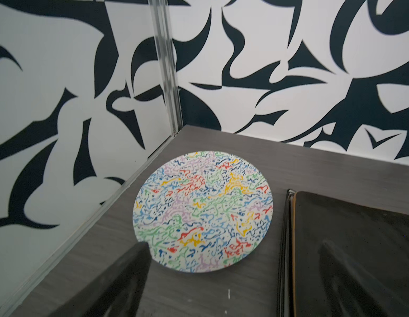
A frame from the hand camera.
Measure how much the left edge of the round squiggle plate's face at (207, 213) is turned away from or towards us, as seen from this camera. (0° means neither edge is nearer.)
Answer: Away by 3°
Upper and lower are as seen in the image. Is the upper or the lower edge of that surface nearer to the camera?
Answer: Lower
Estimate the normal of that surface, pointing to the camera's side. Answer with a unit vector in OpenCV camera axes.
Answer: (-0.04, -0.78, -0.62)
